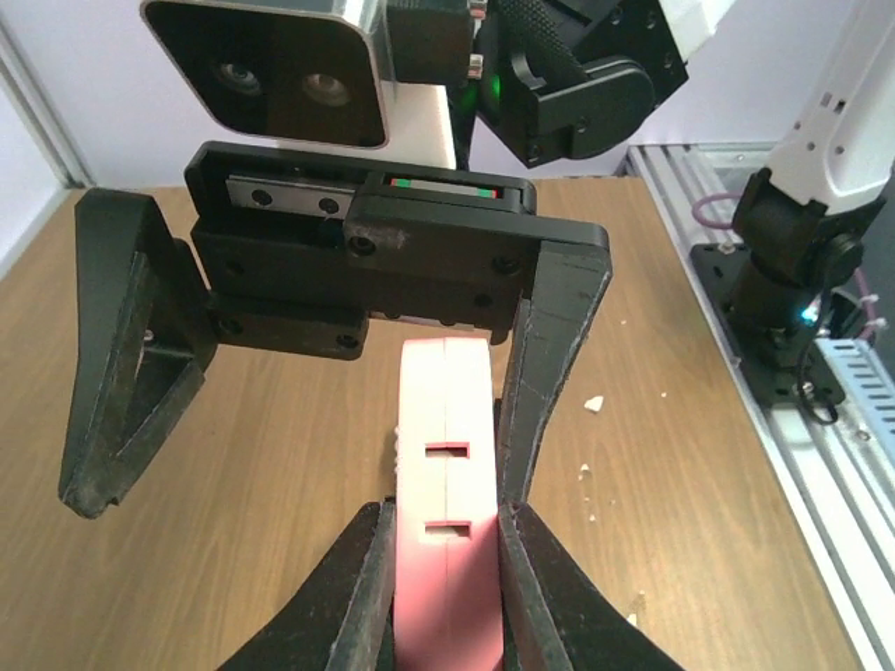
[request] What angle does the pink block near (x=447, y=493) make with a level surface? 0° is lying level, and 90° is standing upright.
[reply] 16 degrees
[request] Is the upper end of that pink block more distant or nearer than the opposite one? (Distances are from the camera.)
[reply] more distant
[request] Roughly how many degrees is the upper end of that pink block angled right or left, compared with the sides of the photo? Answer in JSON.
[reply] {"direction": "left", "degrees": 1}
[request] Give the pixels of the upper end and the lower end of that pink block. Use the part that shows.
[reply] (x=444, y=339) and (x=451, y=670)
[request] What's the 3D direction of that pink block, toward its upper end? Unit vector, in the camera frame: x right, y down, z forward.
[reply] [-0.02, -0.90, 0.44]
